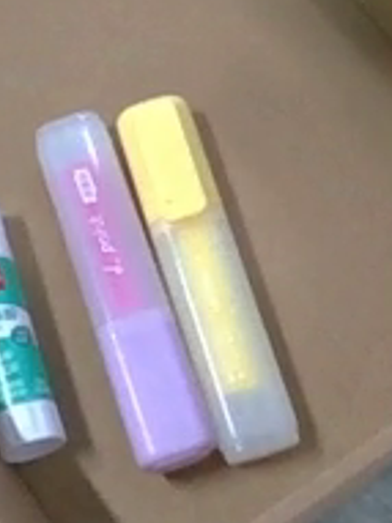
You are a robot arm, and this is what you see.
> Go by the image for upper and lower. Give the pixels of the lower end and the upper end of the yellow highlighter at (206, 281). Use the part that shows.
(266, 458) and (145, 102)
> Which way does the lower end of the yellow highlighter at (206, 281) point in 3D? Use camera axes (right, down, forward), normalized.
[0.30, 0.89, -0.35]
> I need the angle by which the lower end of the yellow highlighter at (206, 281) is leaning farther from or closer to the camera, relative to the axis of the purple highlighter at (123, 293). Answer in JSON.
{"direction": "farther", "degrees": 3}
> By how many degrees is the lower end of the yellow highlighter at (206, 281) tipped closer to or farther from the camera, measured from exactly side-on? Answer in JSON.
{"direction": "closer", "degrees": 20}
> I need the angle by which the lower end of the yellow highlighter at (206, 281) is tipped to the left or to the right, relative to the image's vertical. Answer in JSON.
{"direction": "right", "degrees": 19}
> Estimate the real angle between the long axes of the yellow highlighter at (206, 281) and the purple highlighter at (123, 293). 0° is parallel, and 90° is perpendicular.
4 degrees
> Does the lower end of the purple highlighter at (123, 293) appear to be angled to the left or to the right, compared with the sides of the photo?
right
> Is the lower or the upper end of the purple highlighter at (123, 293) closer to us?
the lower end
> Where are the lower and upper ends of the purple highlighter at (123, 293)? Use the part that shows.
(183, 467) and (62, 117)
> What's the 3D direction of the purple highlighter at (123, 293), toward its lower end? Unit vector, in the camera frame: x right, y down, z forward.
[0.32, 0.86, -0.40]
